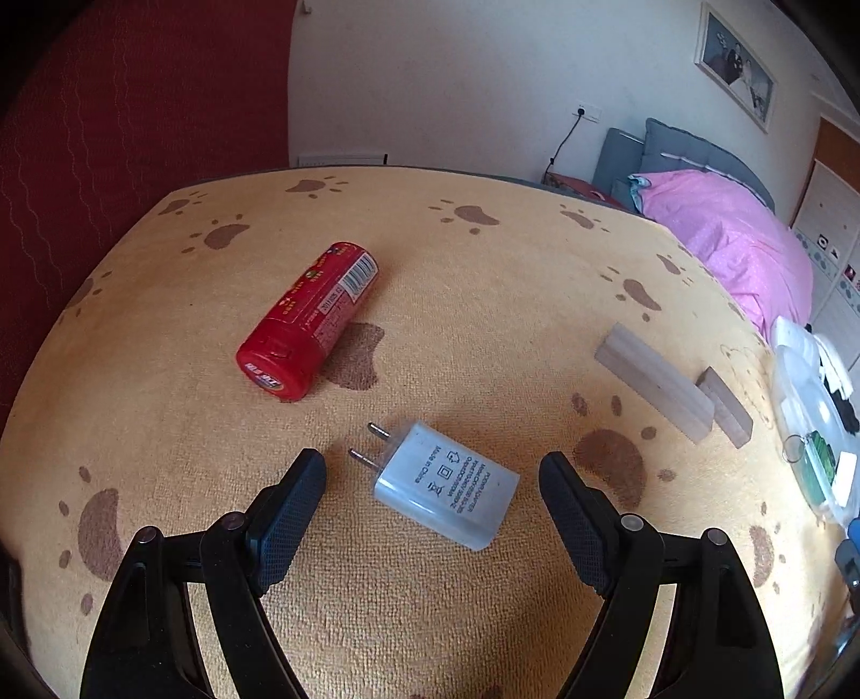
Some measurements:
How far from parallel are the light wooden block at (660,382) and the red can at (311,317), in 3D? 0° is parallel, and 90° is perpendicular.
59°.

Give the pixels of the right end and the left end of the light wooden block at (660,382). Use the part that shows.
(710,431) and (606,337)

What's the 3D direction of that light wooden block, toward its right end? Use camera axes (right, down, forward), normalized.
[0.69, 0.60, -0.41]

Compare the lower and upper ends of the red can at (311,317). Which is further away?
Upper.

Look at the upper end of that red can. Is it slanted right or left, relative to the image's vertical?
Right.

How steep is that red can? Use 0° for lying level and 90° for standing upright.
1°.

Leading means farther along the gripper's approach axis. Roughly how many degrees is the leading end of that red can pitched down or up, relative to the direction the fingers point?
35° up.

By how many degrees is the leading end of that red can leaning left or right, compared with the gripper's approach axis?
17° right.

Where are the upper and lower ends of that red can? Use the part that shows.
(363,248) and (263,388)

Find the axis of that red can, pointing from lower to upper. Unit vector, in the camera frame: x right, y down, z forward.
[0.25, -0.71, 0.66]

